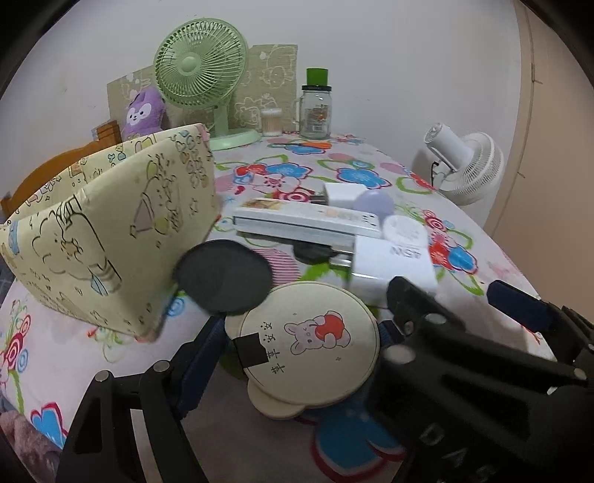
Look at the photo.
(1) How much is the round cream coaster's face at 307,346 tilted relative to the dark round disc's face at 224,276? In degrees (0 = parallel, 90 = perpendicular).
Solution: 5°
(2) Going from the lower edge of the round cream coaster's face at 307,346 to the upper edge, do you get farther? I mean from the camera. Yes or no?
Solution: yes
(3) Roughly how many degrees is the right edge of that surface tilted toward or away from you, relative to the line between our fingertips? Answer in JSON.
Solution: {"direction": "none", "degrees": 0}
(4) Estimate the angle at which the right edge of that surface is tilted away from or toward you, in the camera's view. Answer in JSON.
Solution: {"direction": "away", "degrees": 3}
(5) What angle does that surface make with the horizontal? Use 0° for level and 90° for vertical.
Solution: 6°
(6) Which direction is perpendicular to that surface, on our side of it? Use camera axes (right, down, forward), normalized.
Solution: (0.01, -0.73, -0.68)
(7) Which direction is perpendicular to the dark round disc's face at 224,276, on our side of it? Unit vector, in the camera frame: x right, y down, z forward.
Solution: (-0.01, -0.79, -0.62)
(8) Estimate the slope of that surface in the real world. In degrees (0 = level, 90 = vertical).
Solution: 1°
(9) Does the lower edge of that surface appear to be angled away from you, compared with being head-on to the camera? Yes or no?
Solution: no
